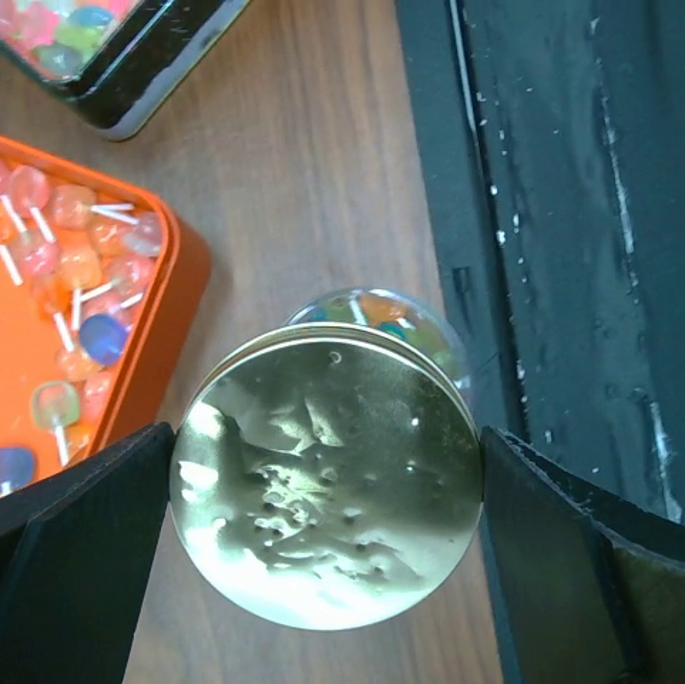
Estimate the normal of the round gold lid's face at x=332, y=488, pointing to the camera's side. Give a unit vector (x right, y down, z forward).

[-0.11, 0.12, -0.99]

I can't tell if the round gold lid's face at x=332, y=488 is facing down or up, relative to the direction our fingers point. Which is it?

Up

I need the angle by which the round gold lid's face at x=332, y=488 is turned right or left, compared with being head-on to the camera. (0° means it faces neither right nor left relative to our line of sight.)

Left by 7°

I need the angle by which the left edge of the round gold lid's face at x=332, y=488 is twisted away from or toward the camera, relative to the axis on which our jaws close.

Away from the camera by 5°

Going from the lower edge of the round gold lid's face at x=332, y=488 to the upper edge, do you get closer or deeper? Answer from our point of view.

Closer

